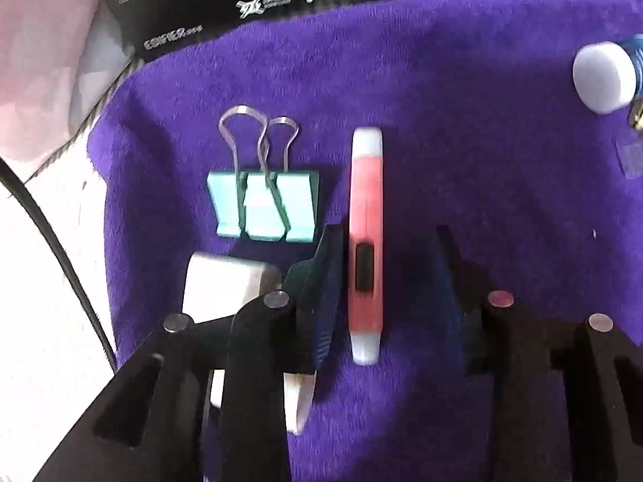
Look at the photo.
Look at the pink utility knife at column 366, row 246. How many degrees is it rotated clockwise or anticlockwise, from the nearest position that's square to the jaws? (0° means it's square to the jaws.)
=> 0°
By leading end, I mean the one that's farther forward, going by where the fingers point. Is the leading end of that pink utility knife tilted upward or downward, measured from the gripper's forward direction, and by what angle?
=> 49° up
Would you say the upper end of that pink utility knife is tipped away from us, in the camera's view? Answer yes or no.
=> yes
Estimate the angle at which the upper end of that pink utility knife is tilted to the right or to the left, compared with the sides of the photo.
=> 1° right
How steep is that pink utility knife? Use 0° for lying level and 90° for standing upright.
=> 0°
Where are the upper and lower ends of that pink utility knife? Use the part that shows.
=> column 368, row 127 and column 366, row 364
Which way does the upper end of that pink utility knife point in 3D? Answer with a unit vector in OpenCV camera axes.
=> [0.05, -0.99, 0.16]
